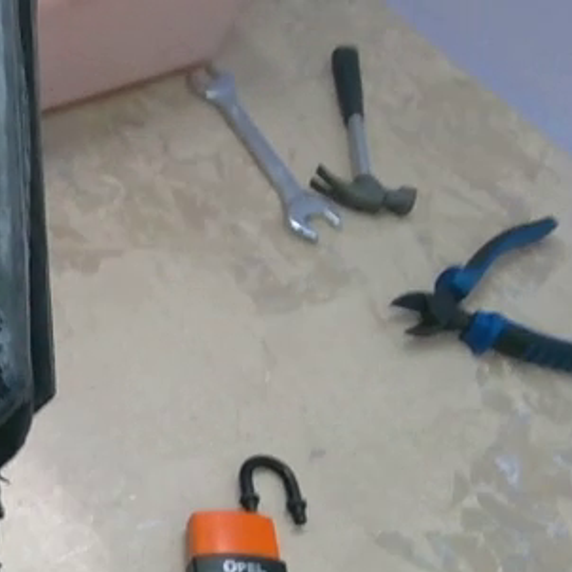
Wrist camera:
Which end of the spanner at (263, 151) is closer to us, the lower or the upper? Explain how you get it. Ends: upper (201, 64); lower (323, 237)
Axis, lower to upper (right, down, forward): (-0.48, -0.74, 0.47)
Result: lower
